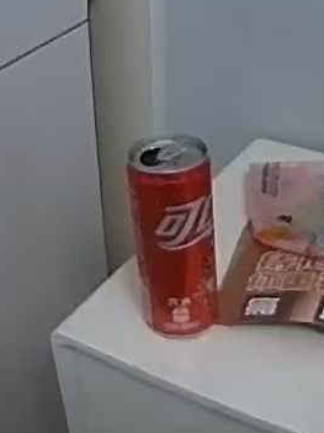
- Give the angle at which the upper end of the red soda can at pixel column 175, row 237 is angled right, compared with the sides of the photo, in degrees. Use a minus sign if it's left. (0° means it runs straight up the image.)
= -4
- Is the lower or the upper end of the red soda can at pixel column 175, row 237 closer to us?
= upper
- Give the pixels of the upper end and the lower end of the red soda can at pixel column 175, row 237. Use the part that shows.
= column 169, row 137 and column 181, row 336
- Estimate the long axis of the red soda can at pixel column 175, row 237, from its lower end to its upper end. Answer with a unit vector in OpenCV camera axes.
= [-0.06, -0.85, -0.52]
